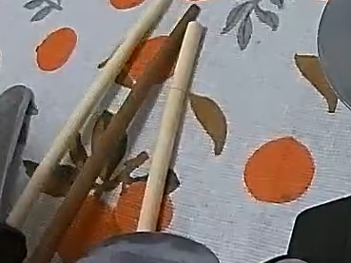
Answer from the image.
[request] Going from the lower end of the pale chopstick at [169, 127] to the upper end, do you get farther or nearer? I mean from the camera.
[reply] farther
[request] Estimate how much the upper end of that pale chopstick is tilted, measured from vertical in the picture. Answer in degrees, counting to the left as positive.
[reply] -14
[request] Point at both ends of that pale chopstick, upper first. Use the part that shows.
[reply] [197, 23] and [145, 232]
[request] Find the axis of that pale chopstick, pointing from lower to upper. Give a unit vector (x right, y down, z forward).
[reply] [0.23, -0.87, 0.44]
